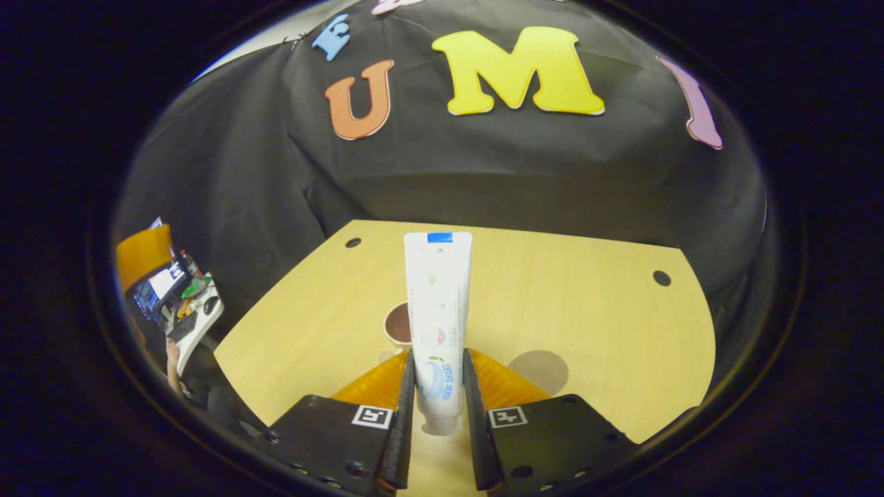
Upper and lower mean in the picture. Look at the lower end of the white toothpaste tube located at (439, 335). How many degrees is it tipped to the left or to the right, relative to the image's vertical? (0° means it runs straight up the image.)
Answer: 1° right
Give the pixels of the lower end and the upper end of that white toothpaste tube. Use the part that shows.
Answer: (442, 434) and (437, 232)
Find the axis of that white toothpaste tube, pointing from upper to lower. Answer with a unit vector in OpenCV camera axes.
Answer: x=0.01, y=1.00, z=-0.02
